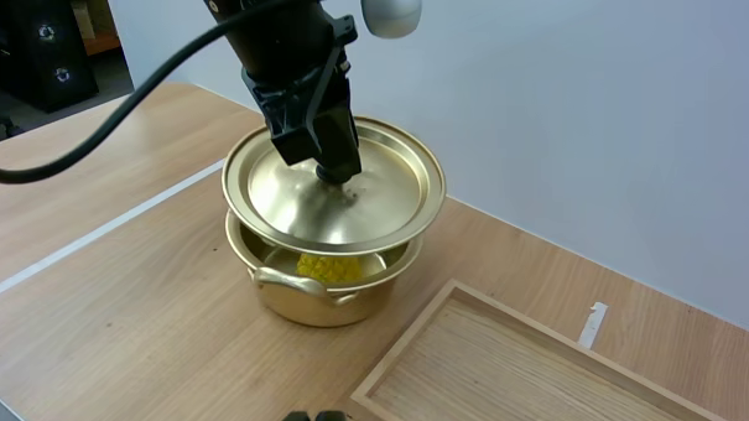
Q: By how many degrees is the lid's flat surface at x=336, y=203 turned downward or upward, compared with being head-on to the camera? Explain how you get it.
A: Normal (right, down, forward): [0.16, -0.67, -0.72]
Result: up by 43°
